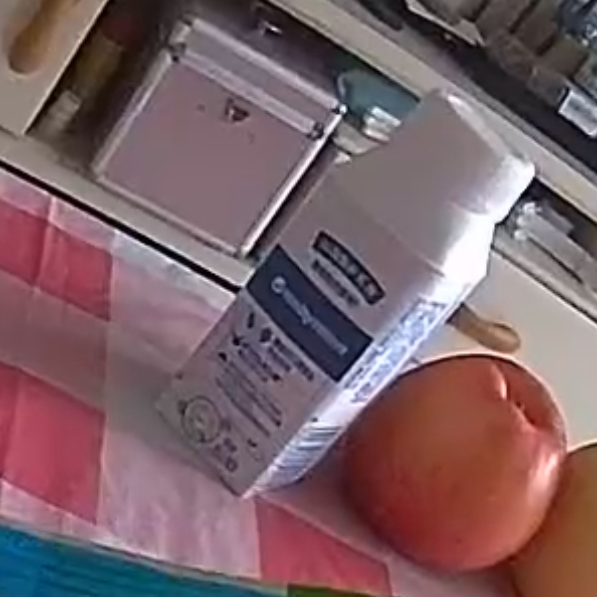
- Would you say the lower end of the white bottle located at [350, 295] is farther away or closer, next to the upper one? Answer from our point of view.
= Farther away.
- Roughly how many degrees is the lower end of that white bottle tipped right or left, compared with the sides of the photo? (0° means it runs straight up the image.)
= 39° left.
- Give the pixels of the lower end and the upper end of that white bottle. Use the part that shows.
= [207, 467] and [489, 122]
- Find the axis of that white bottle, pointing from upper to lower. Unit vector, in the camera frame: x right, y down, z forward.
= x=-0.60, y=0.75, z=0.27
